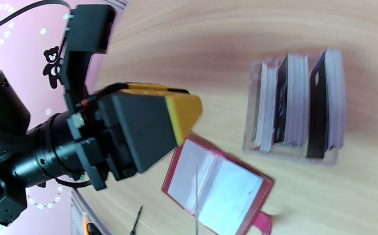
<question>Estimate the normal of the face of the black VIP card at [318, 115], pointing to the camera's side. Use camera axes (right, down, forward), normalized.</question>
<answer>[-0.98, -0.14, 0.11]</answer>
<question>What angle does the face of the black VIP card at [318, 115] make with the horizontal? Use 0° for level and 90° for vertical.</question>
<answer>56°.</answer>
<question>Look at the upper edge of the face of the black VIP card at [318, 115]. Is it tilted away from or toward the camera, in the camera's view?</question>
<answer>Away.</answer>
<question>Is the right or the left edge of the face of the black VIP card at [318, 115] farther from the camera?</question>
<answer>Left.</answer>
